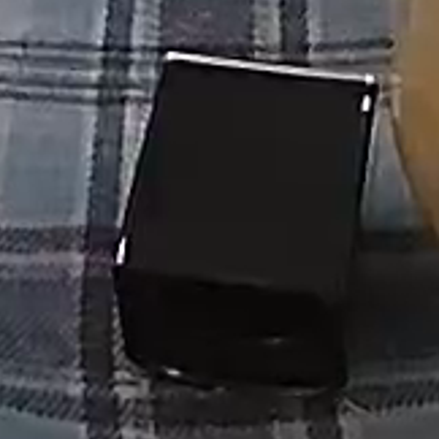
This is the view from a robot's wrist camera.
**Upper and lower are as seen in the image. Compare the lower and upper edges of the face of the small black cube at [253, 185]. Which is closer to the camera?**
Lower

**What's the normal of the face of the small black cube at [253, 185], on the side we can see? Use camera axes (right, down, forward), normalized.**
x=-0.05, y=-0.59, z=-0.81

